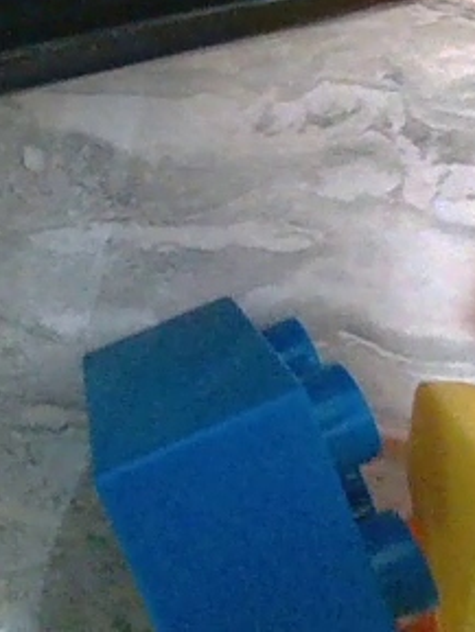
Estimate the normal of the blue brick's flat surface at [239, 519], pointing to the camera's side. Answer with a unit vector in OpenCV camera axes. (0.13, 0.26, -0.96)
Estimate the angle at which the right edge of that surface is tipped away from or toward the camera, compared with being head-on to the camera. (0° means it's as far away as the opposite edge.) 8 degrees away
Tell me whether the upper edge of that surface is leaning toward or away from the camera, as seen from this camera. toward
